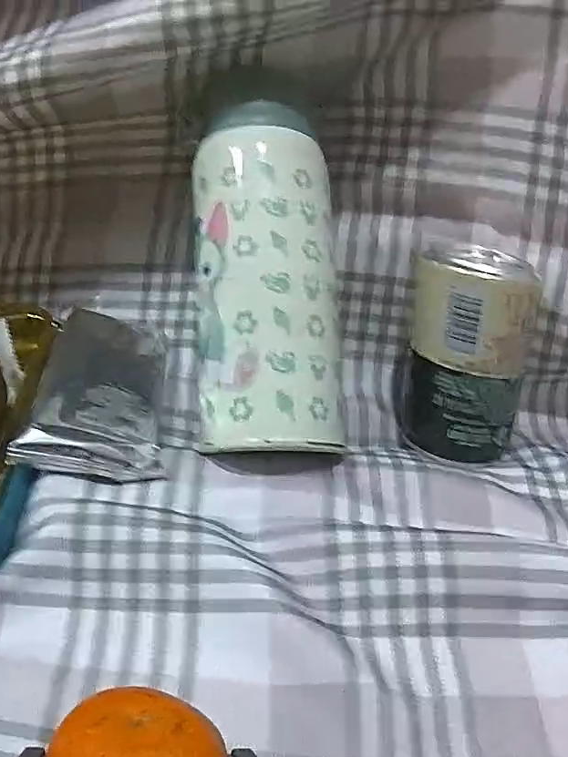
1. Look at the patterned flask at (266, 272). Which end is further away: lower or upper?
Upper.
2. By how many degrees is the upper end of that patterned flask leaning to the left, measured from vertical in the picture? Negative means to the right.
0
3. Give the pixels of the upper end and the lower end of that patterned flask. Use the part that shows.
(262, 96) and (264, 452)
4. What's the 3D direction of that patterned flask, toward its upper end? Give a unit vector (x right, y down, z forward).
[0.02, -0.98, 0.18]
